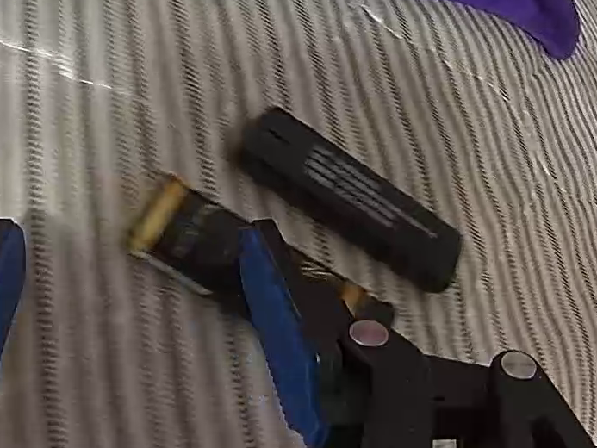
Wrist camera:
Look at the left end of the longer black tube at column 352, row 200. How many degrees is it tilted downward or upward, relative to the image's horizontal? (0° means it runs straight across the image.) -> Upward by 35 degrees.
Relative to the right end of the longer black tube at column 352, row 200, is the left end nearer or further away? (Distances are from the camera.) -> Nearer.
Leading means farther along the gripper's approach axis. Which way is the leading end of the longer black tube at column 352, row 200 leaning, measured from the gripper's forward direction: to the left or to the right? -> To the left.
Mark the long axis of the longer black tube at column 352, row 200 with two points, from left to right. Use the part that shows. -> column 244, row 125 and column 458, row 275
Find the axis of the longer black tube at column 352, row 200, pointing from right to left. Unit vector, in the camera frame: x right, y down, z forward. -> [-0.80, -0.55, -0.23]
